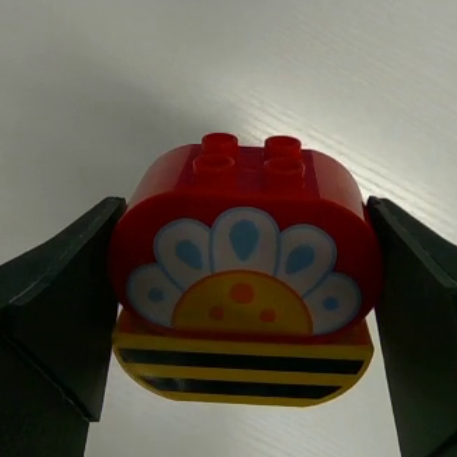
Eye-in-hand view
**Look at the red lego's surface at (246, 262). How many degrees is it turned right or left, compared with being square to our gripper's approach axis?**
Left by 2°.

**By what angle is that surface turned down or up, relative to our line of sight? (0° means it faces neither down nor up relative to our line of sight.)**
Down by 31°.

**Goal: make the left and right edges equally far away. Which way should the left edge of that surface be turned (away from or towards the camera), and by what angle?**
Turn it towards the camera by 3°.

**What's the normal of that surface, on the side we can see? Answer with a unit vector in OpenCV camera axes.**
x=-0.07, y=0.46, z=-0.89

